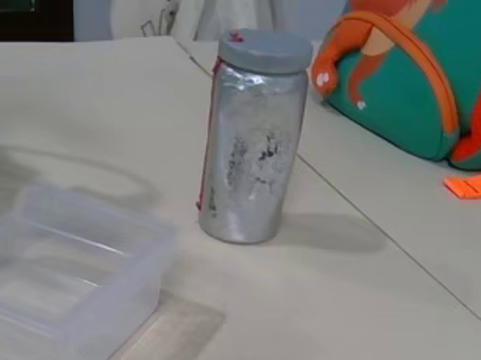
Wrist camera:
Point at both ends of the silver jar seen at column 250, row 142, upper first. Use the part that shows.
column 273, row 31 and column 230, row 242
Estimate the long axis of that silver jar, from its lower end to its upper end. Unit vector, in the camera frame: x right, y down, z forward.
x=0.17, y=-0.92, z=-0.36
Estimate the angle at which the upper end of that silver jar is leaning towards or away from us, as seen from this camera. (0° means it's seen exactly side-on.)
Towards by 18°.
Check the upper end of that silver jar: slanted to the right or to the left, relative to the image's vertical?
Right.
